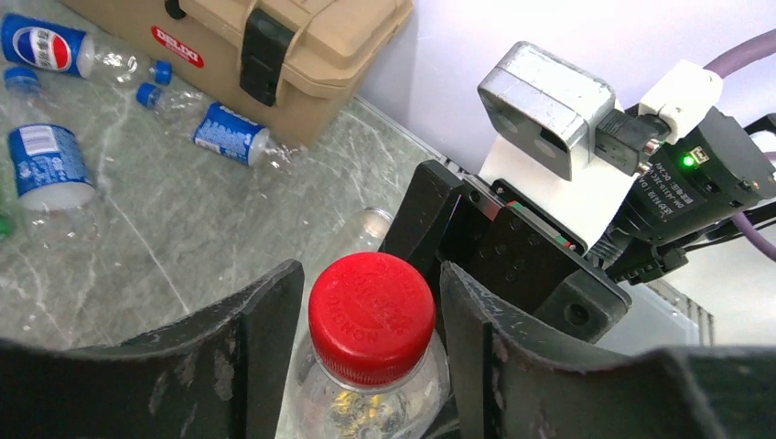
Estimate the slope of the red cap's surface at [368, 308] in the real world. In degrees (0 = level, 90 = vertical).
16 degrees

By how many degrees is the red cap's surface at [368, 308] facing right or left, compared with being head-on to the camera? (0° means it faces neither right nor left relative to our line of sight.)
Right by 6 degrees

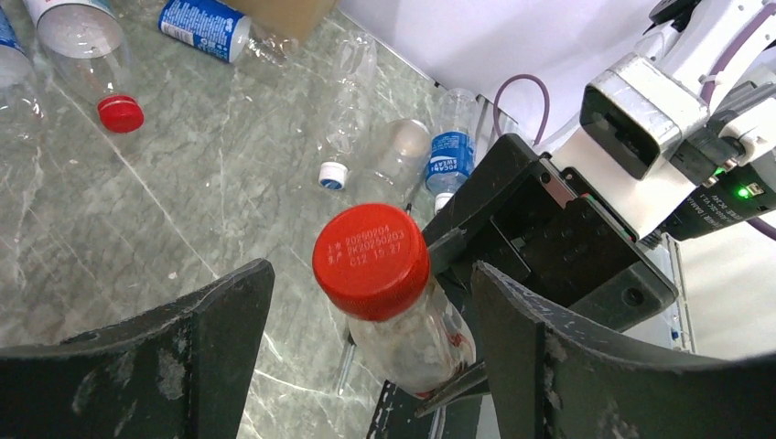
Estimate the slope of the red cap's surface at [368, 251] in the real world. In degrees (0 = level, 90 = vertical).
39 degrees

